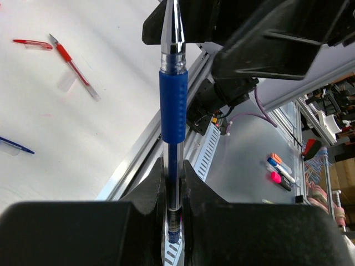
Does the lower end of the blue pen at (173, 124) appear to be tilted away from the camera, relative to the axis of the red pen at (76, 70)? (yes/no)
yes

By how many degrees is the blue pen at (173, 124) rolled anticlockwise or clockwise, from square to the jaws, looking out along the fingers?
0°

